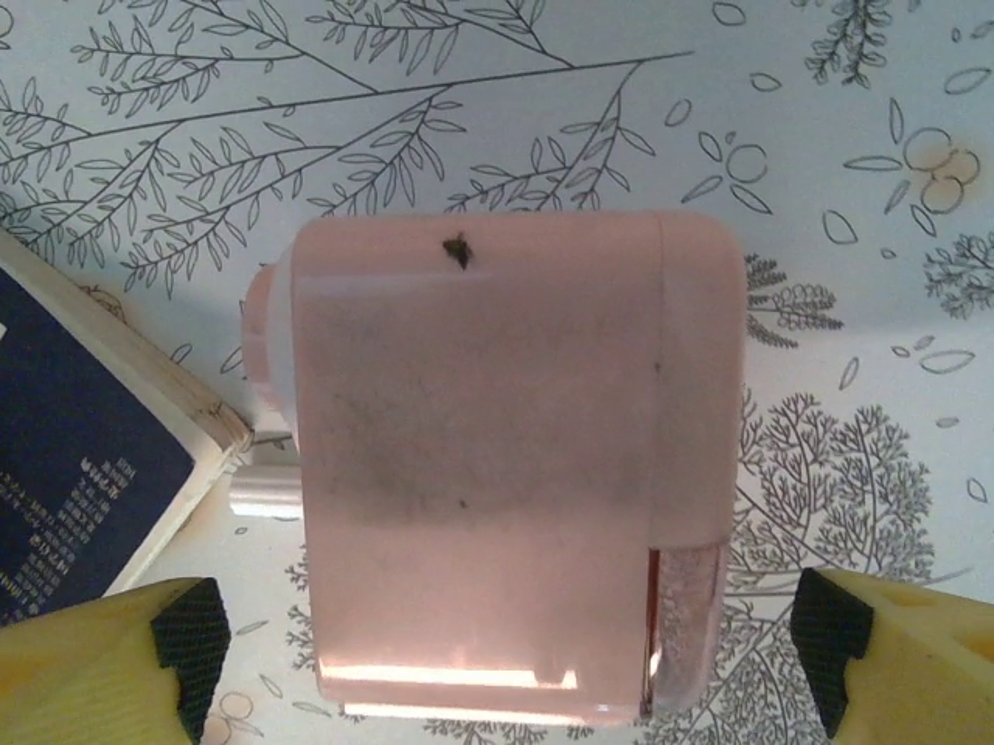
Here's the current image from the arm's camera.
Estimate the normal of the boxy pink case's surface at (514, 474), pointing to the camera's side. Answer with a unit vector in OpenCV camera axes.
(-0.07, 0.17, -0.98)
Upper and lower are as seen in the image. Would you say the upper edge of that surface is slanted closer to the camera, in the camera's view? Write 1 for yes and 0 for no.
1
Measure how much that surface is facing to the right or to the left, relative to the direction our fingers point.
Left by 4 degrees
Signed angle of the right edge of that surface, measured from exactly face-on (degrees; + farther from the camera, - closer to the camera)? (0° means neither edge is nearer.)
-3
